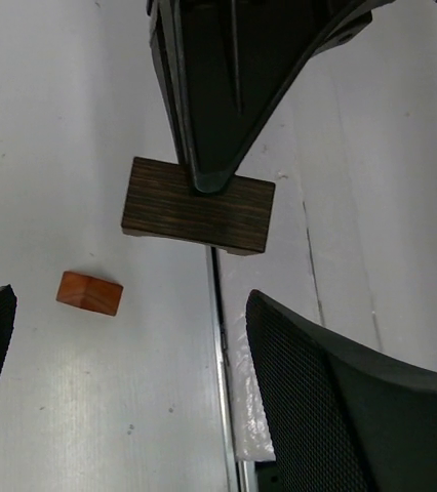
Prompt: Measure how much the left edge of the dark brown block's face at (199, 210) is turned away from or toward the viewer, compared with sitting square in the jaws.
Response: toward by 1°

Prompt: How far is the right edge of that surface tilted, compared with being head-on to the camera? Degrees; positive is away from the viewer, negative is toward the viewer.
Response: 8

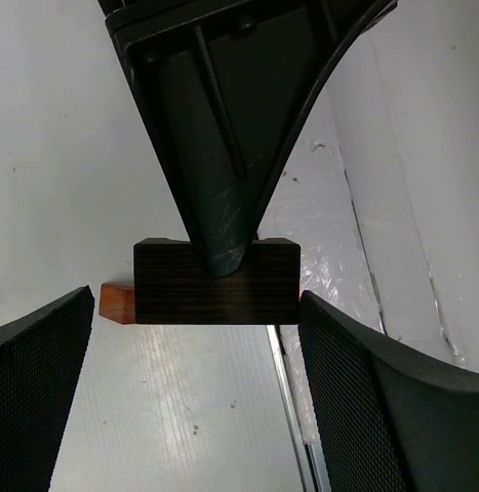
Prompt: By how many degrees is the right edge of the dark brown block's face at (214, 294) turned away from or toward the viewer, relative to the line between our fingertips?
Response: toward by 2°

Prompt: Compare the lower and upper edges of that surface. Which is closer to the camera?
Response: upper

